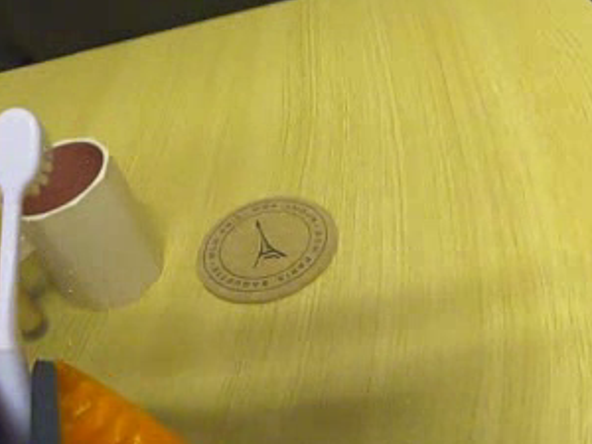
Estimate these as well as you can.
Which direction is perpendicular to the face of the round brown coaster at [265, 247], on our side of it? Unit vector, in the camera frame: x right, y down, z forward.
x=-0.24, y=-0.64, z=-0.73
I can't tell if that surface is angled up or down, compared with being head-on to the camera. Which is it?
Up.
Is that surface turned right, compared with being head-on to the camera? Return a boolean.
False
